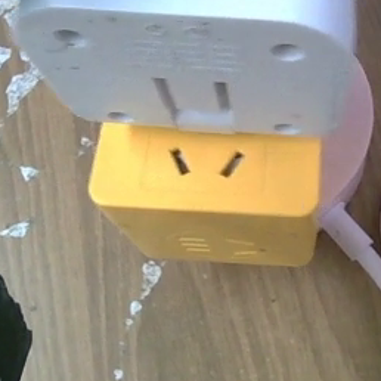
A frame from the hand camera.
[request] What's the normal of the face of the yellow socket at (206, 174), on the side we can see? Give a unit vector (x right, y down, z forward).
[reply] (-0.18, -0.25, -0.95)
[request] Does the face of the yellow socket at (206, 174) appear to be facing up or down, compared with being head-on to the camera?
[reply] up
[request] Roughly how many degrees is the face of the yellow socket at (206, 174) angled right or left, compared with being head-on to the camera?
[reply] 9 deg left
